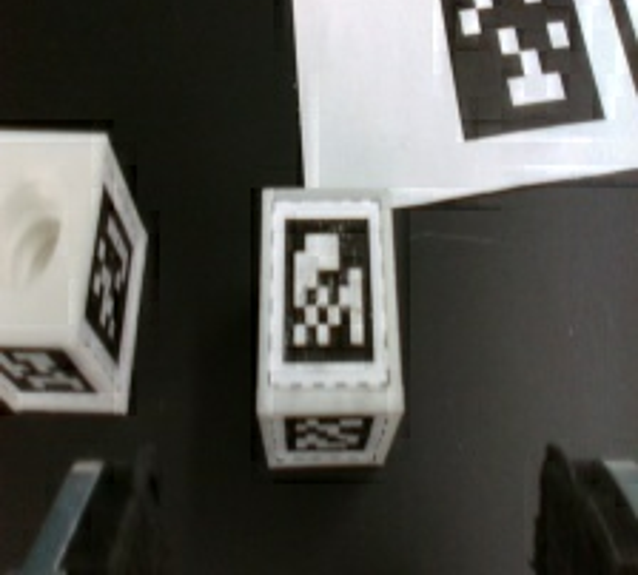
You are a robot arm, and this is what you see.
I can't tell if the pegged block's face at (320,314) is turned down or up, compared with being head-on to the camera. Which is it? up
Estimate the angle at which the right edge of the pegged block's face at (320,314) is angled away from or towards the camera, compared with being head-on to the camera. away by 2°
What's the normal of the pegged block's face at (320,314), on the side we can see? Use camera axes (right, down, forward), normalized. [0.03, -0.41, -0.91]
